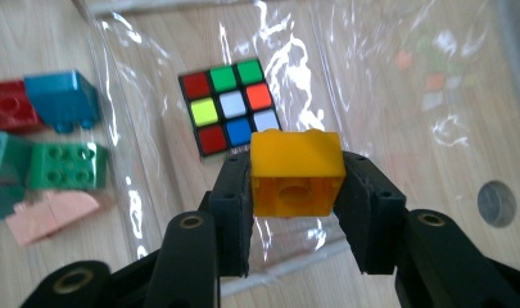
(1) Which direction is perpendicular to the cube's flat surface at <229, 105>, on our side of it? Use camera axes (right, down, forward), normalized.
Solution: (0.18, -0.12, -0.98)
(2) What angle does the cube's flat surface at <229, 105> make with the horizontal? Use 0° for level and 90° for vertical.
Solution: 0 deg
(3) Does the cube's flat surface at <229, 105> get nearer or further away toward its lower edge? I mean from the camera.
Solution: nearer
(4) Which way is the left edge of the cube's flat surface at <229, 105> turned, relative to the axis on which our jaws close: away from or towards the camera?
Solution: towards the camera
